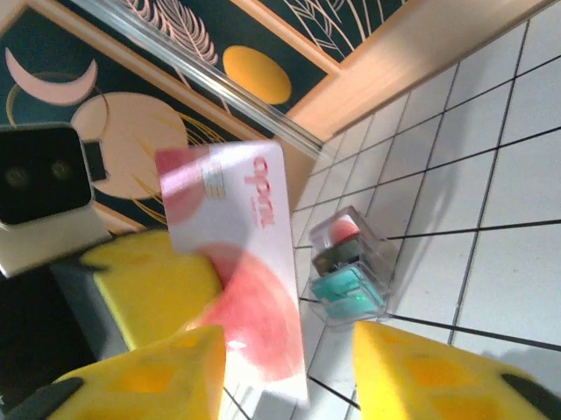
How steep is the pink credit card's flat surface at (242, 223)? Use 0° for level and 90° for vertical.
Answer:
58 degrees
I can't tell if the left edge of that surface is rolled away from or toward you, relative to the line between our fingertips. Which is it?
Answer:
away
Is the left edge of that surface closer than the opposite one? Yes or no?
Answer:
no
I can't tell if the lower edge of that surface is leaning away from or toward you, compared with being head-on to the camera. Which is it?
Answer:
away
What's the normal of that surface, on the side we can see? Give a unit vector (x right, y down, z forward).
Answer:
[-0.52, 0.27, -0.81]
